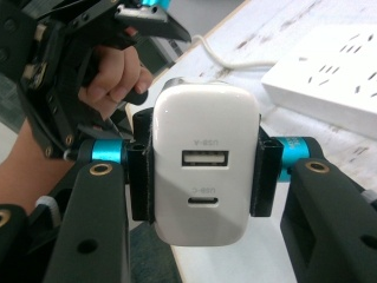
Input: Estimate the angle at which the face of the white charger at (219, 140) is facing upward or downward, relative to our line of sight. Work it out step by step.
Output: Normal (right, down, forward): (0.06, 0.25, -0.97)
Result: Down by 15 degrees
